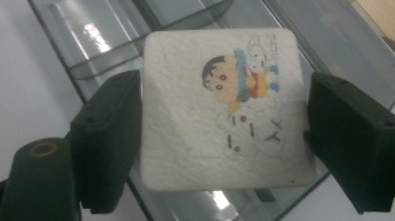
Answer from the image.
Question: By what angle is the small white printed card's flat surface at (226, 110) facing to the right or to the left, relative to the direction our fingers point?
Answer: 1 deg left

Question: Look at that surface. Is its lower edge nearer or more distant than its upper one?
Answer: nearer

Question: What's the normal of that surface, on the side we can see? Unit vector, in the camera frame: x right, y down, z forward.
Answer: (-0.01, -0.14, -0.99)

